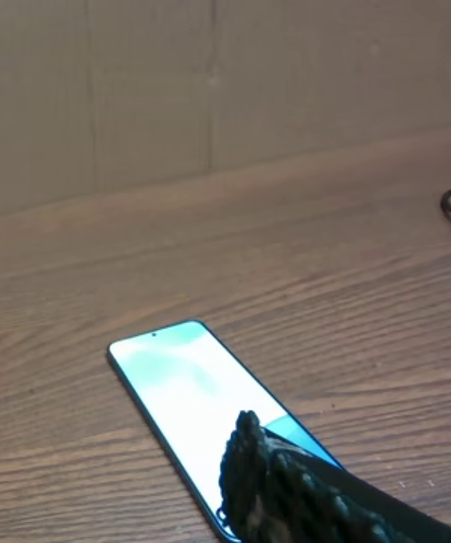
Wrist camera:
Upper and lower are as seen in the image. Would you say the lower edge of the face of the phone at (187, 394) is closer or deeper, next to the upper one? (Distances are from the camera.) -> closer
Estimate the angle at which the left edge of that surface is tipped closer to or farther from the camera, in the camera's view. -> 3 degrees closer to the camera
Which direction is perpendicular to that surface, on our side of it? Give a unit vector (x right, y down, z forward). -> (0.04, -0.84, -0.53)
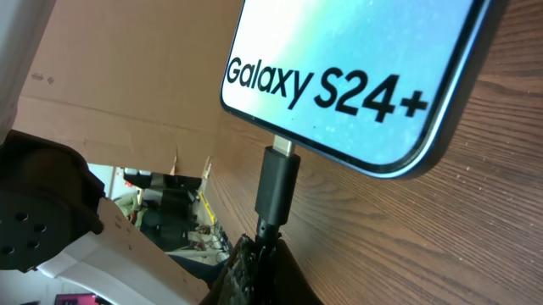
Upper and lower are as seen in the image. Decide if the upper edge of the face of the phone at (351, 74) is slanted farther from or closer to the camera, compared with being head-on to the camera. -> farther from the camera
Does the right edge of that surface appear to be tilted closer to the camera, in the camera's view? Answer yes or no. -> yes
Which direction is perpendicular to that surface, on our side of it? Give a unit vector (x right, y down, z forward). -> (-0.72, -0.11, -0.69)
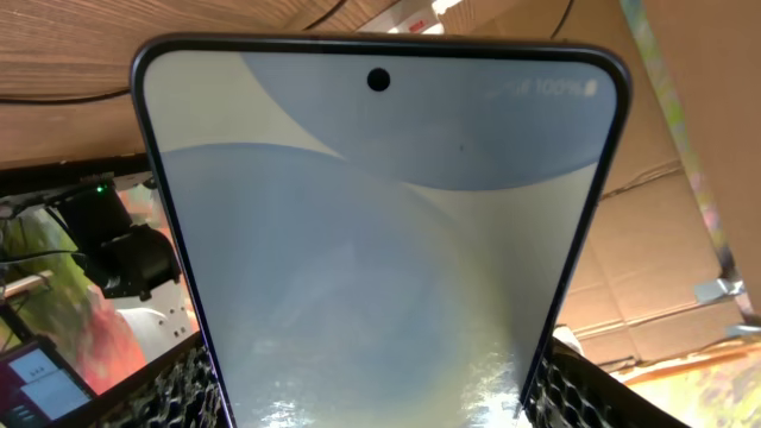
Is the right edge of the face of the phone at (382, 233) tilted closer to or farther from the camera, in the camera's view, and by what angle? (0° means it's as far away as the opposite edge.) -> 1 degree closer to the camera
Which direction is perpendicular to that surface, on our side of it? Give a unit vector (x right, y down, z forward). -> (-0.01, 0.46, -0.89)
